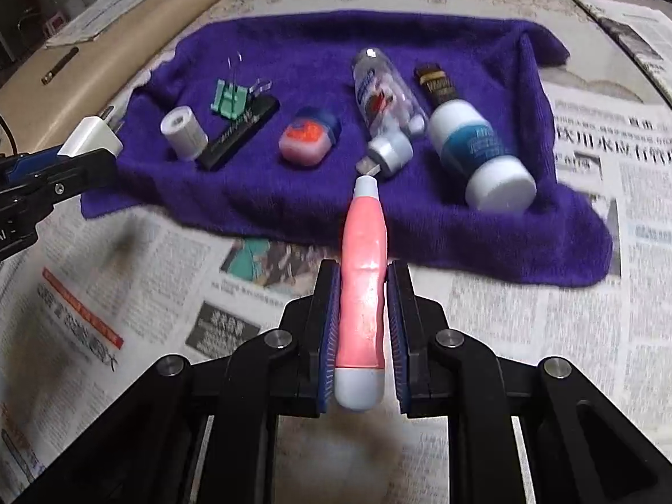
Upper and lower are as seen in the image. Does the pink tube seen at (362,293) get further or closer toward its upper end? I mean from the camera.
further
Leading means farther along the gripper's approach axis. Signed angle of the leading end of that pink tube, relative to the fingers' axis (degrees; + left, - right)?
-3
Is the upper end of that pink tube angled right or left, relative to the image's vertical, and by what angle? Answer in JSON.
{"direction": "right", "degrees": 3}
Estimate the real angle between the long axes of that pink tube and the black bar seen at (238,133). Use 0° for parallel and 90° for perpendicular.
32 degrees
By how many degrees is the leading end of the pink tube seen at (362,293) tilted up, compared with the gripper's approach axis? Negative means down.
34
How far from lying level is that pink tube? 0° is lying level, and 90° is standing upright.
4 degrees
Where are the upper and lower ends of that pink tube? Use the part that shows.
(367,175) and (357,410)
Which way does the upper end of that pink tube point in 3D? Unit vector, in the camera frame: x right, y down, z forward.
[0.08, -0.87, 0.49]
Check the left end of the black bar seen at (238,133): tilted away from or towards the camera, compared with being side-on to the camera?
towards
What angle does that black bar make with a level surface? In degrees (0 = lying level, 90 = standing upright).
1 degree
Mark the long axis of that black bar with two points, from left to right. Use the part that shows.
(201,170) and (275,97)
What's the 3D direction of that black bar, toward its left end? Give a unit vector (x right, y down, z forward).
[-0.57, 0.78, -0.25]
